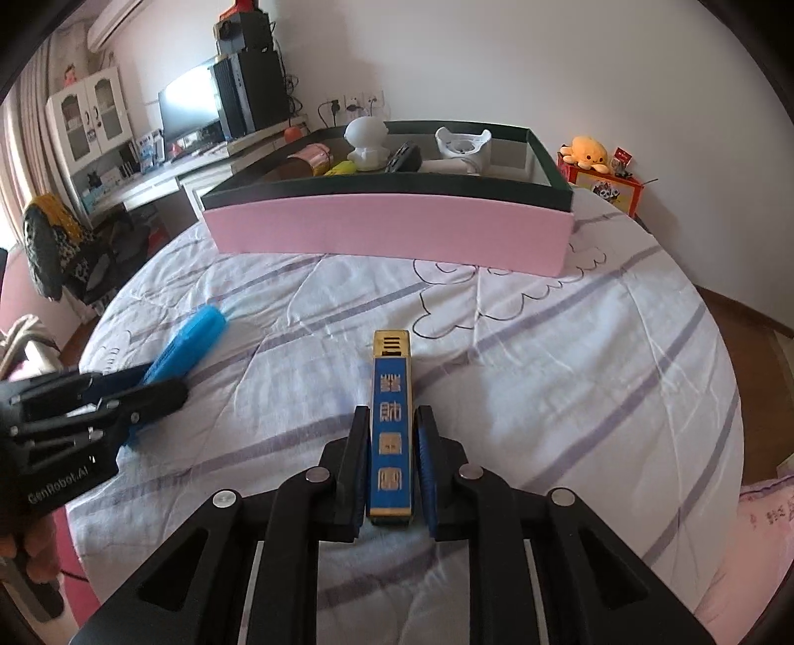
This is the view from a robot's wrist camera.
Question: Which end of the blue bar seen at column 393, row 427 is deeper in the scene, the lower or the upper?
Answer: Upper.

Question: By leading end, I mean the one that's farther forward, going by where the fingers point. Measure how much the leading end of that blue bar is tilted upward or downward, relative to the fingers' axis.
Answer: 28° up.

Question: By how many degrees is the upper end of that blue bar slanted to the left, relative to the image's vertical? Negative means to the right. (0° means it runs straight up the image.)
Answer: 0

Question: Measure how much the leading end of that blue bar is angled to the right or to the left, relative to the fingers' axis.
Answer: 0°.

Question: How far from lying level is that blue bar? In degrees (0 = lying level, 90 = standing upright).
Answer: 5°.

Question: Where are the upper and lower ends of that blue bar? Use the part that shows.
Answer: column 392, row 330 and column 393, row 524

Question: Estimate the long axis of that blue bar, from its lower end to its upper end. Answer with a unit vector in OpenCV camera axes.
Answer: x=-0.01, y=-0.64, z=0.77

